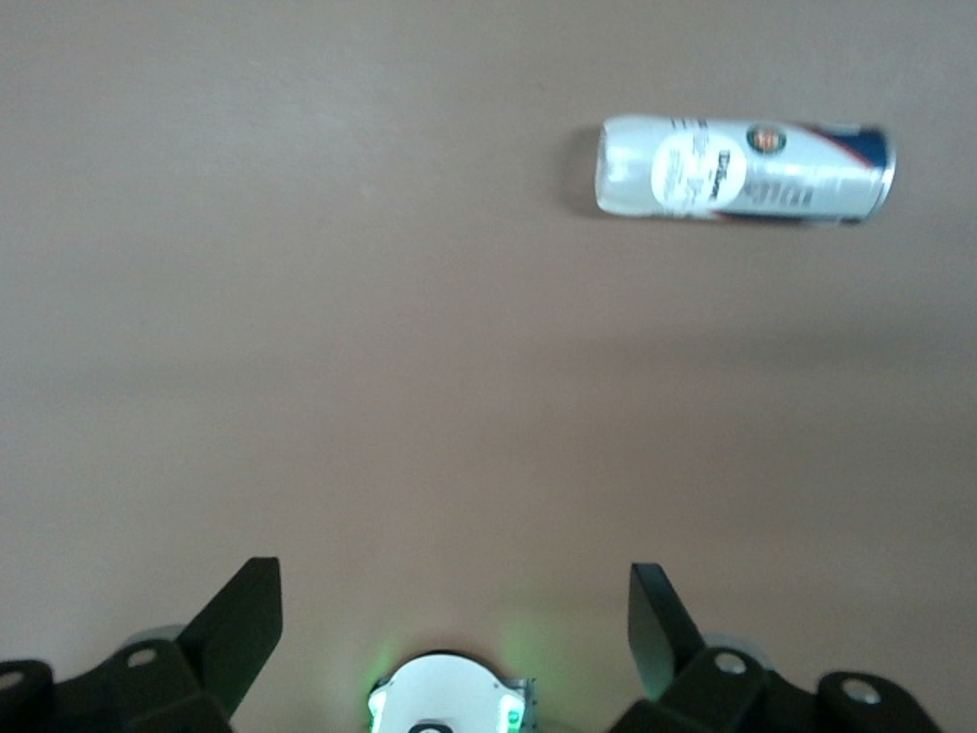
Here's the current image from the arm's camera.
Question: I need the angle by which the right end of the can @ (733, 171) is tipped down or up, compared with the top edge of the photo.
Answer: 2 deg down.

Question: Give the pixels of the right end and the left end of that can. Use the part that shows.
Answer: (893, 177) and (596, 166)

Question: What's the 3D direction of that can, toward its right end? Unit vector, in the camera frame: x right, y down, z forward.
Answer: x=1.00, y=0.05, z=-0.05

